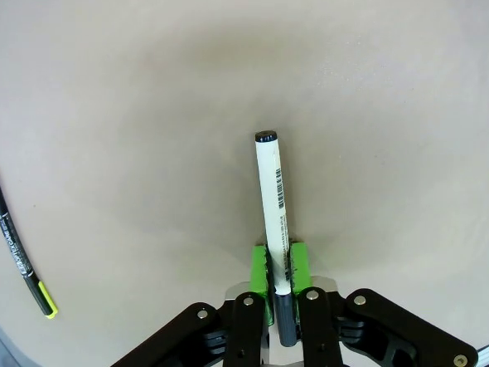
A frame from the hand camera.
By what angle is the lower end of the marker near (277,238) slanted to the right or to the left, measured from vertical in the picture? Right by 6 degrees.
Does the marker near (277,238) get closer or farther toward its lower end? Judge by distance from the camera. Farther.
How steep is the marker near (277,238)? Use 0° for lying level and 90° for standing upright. 8 degrees.
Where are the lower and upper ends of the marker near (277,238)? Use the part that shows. (288,346) and (264,131)
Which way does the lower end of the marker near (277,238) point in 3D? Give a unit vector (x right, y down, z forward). x=0.13, y=0.96, z=0.24
